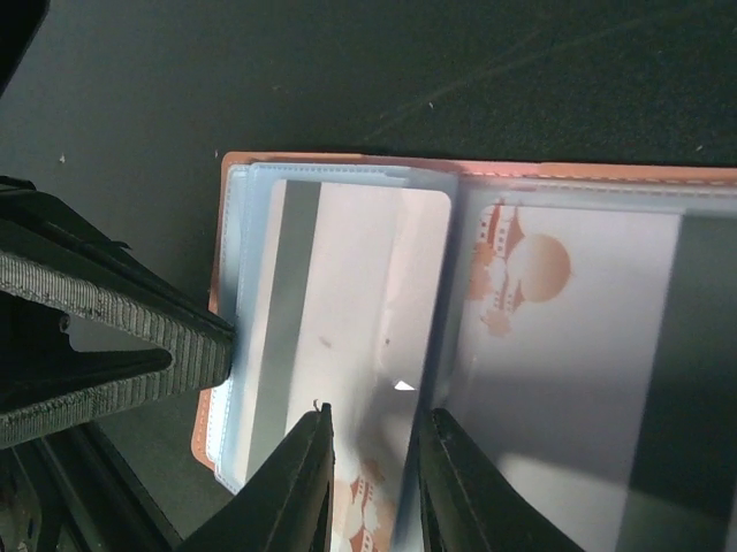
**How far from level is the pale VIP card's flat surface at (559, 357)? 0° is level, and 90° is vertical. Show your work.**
Normal (right, down, forward): x=-0.54, y=-0.05, z=-0.84
Up: x=-0.61, y=-0.06, z=-0.79
Result: 4°.

